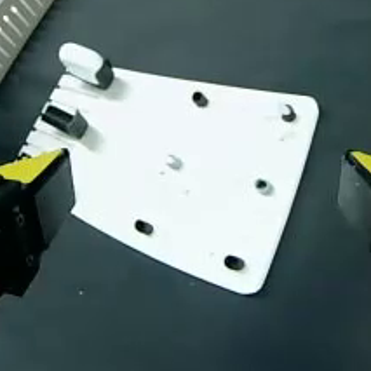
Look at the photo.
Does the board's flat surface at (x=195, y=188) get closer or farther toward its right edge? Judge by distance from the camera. closer
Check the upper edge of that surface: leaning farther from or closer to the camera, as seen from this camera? farther from the camera
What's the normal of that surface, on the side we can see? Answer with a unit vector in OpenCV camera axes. (-0.43, -0.28, -0.86)
